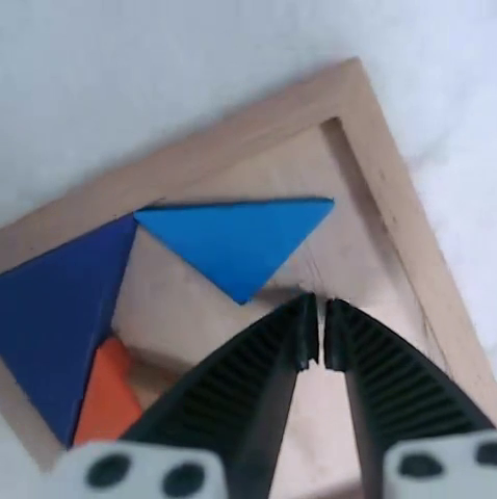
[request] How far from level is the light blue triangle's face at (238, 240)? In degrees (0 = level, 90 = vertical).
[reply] 3°
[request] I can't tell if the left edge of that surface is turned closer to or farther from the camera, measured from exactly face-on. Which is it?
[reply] Farther from the camera
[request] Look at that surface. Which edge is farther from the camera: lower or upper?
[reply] The lower edge
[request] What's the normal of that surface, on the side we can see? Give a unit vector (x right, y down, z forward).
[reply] x=-0.13, y=0.27, z=-0.95
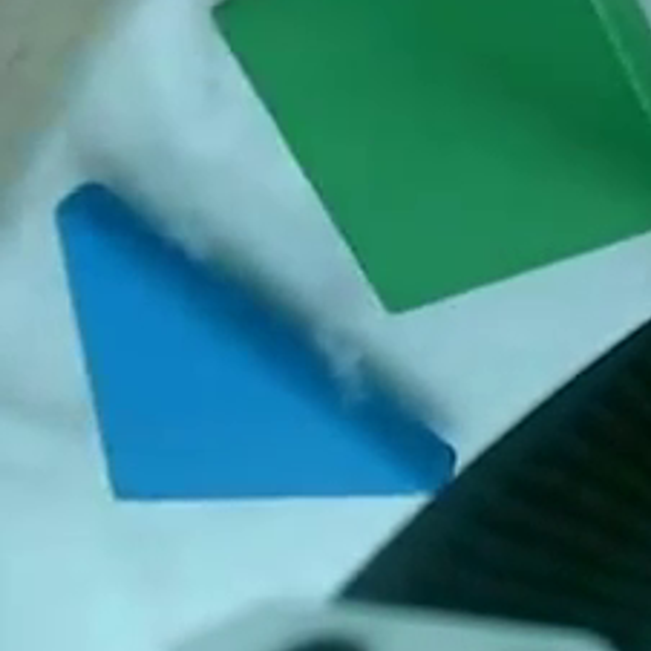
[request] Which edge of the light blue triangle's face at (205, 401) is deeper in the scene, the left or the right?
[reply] The left edge
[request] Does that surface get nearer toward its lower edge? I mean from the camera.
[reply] No
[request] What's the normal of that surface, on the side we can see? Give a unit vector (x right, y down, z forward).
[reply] x=-0.35, y=0.54, z=-0.76
